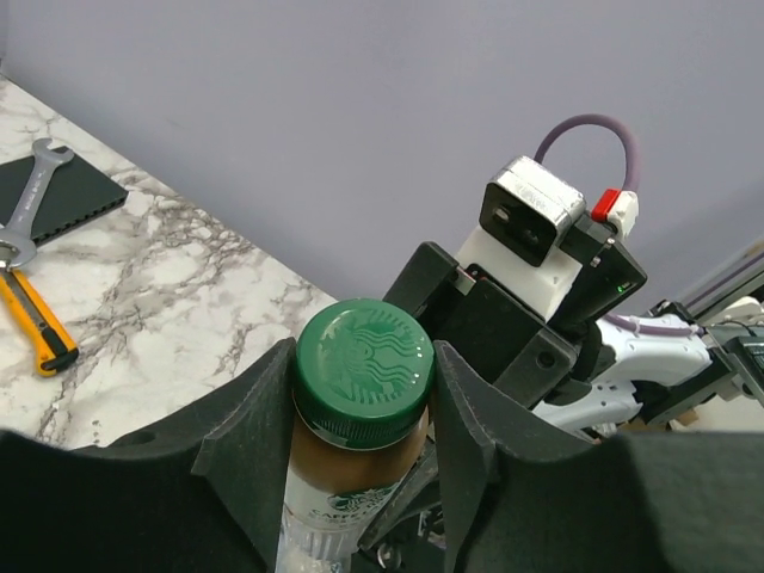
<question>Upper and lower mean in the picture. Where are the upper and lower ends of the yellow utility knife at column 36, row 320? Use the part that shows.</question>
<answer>column 3, row 269 and column 66, row 368</answer>
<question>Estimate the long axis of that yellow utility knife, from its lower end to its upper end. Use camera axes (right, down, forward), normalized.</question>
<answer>[-0.64, -0.72, 0.25]</answer>
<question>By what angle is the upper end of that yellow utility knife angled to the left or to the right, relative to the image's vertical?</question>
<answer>left by 32 degrees</answer>
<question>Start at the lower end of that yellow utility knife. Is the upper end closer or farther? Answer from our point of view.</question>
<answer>farther</answer>
